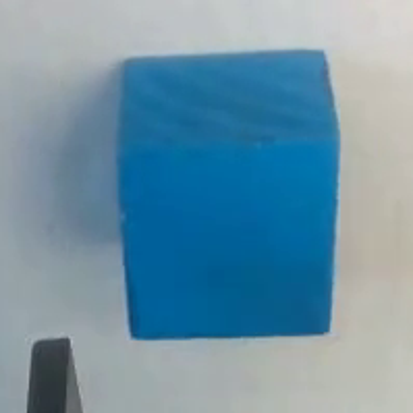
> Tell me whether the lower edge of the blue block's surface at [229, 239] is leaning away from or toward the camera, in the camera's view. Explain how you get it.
Normal (right, down, forward): (0.02, 0.45, -0.89)
Result: Away from the camera.
